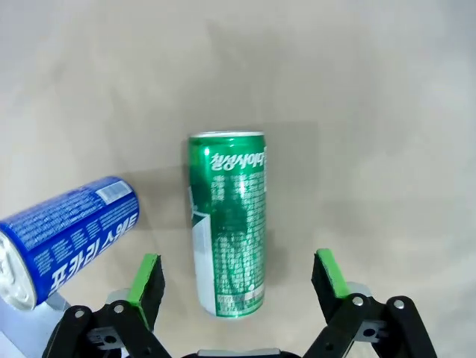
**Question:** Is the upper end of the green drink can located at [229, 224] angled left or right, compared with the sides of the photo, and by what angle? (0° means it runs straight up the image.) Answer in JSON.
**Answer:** {"direction": "right", "degrees": 1}

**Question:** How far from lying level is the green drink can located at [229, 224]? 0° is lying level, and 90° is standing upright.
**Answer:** 1 degree

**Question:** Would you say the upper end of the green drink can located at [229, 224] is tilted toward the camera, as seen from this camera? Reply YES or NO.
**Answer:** YES

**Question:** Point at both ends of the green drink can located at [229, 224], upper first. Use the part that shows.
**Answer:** [231, 131] and [228, 317]

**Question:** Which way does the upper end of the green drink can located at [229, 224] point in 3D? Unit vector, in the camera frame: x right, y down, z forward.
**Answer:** [0.02, -0.98, -0.18]

